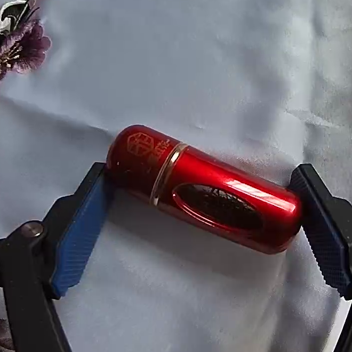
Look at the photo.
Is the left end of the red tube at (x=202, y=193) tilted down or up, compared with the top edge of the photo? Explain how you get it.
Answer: Ends: left (x=111, y=145); right (x=296, y=233)
Result: up
